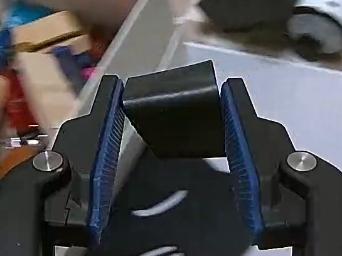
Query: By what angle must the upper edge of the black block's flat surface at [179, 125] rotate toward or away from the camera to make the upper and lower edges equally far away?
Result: Turn it 55 deg away from the camera
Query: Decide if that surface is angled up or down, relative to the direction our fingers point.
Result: Down
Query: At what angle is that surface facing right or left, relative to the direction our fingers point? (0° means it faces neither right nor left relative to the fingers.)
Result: 3 deg right
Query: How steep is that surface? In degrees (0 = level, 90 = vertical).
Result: 78 deg
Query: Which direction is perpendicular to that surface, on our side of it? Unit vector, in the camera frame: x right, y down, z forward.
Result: x=0.05, y=0.82, z=-0.56
